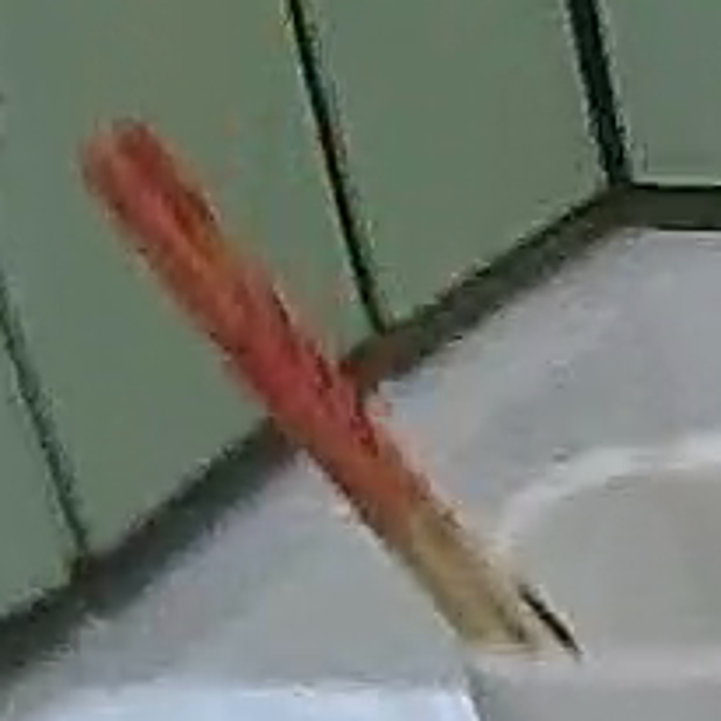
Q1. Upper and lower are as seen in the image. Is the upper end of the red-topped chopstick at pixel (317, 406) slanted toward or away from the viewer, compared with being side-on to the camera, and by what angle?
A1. 14° toward.

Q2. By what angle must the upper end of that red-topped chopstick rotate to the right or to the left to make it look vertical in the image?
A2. Turn it 40° right.

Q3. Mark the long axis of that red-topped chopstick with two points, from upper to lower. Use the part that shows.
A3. (97, 134) and (544, 673)

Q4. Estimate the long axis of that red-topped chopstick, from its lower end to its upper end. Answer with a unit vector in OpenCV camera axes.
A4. x=-0.62, y=-0.75, z=-0.23

